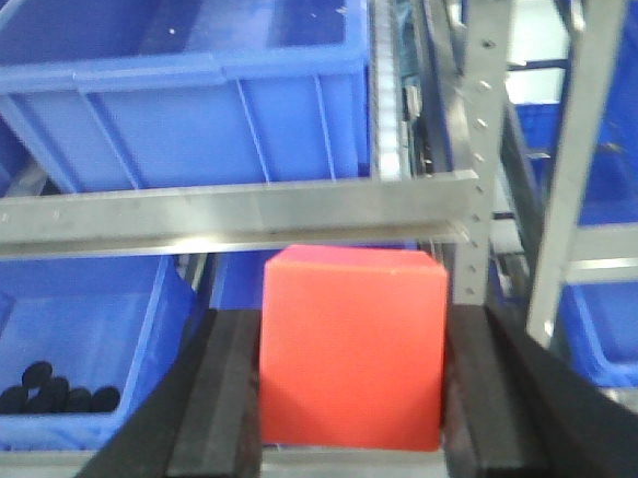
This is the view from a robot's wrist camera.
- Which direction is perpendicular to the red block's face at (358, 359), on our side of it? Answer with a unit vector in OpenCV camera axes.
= x=-0.05, y=0.32, z=-0.95
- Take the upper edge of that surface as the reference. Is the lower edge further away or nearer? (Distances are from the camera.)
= Further away
